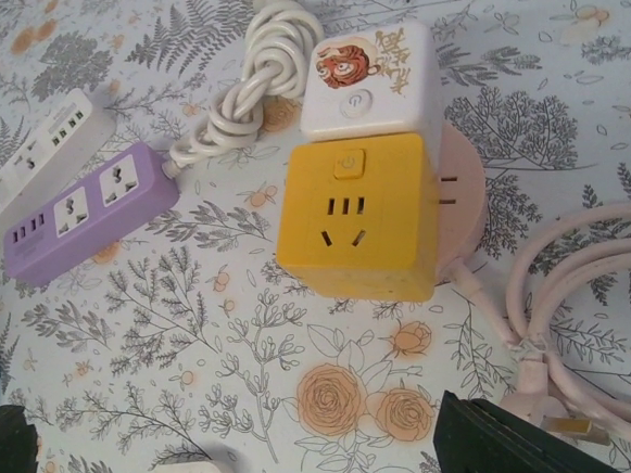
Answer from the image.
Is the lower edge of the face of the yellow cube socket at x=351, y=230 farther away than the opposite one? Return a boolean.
False
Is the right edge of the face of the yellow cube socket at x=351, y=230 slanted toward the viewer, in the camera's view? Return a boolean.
True
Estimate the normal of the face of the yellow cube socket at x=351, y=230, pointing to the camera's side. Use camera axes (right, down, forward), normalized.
x=-0.33, y=-0.31, z=-0.89
